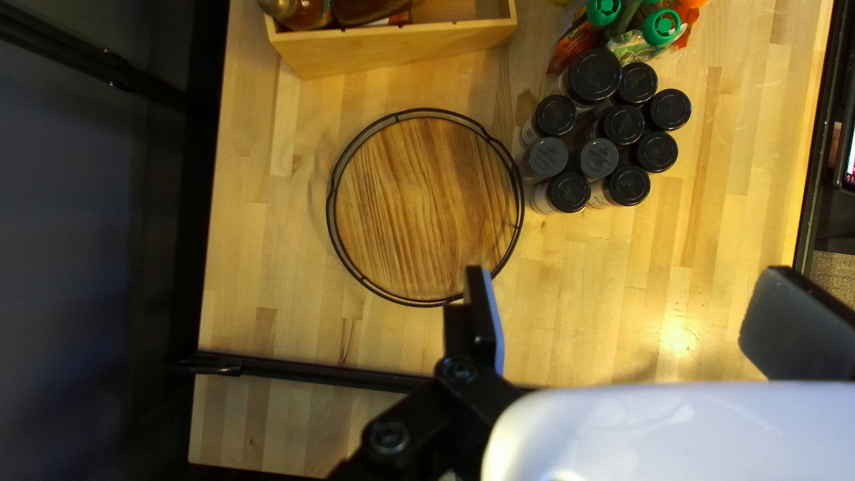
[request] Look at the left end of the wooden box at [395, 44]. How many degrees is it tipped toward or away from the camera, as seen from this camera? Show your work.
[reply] Ends: left [274, 62]; right [516, 26]
Axis, right to left (right, down, forward): [-0.98, 0.18, -0.09]
Result: toward the camera by 6 degrees
